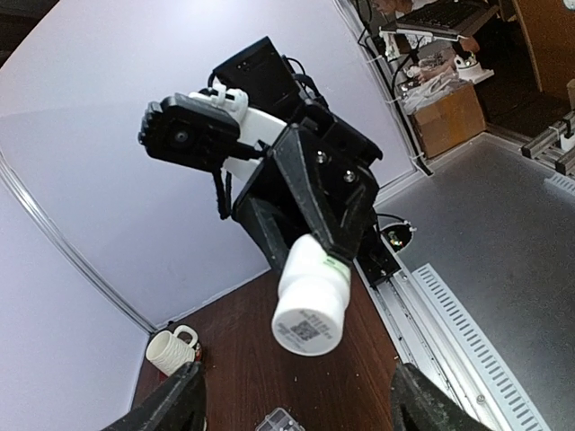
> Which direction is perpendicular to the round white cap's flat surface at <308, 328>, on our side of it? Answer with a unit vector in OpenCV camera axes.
x=-0.14, y=0.41, z=-0.90
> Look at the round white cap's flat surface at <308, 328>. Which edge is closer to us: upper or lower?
The upper edge.
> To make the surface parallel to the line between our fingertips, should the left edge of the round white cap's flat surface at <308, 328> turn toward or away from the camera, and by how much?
Turn it 6 deg toward the camera.
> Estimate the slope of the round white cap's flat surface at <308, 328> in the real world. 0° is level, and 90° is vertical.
82 deg.
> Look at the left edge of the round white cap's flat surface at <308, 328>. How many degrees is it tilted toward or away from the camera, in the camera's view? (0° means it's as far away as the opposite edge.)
7 deg away from the camera.
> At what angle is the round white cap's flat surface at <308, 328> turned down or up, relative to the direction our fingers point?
2 deg down.
